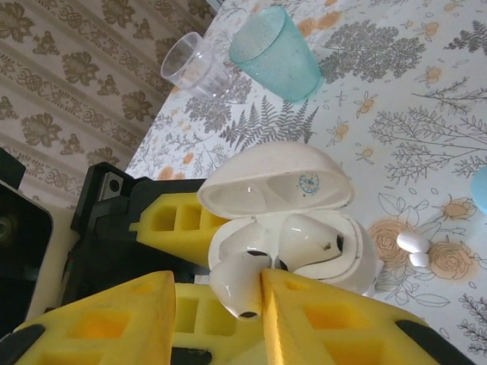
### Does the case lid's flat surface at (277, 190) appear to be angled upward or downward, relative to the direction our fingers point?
Downward.

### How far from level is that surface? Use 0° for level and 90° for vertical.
72°.

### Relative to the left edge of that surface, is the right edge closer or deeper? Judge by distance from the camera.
Closer.

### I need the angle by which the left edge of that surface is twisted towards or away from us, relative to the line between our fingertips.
Away from us by 17°.

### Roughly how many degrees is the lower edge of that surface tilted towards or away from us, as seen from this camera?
Away from us by 47°.

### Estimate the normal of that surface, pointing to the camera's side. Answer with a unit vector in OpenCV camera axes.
x=-0.22, y=0.71, z=-0.67

